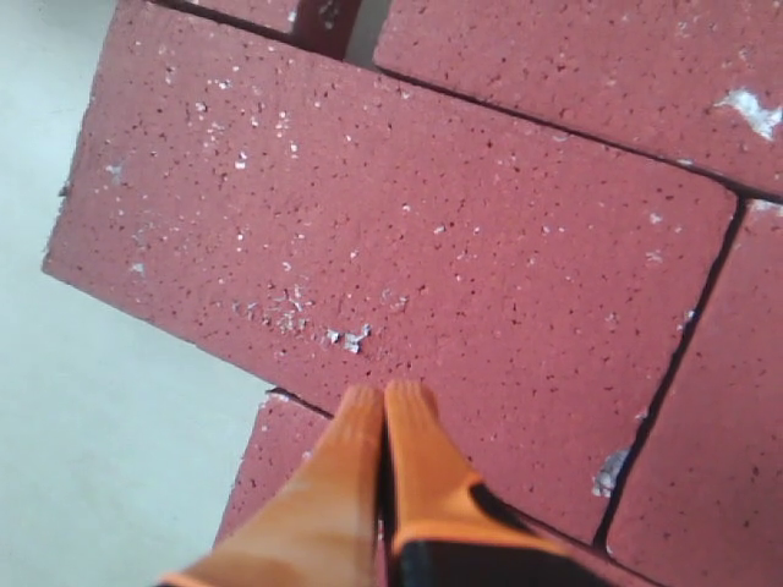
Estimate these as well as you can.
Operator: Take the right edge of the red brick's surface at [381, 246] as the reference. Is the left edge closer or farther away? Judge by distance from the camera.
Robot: Farther away.
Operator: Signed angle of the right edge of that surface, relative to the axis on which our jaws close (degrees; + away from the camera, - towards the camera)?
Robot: -19
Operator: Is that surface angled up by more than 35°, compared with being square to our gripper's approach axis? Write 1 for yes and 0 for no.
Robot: 0
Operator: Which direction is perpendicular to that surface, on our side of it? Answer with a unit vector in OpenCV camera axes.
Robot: (-0.31, 0.07, -0.95)
